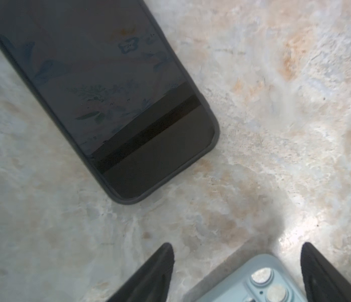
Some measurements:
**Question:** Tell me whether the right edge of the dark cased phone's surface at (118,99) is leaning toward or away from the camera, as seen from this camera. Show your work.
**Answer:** Normal (right, down, forward): [-0.29, 0.04, -0.96]
Result: toward

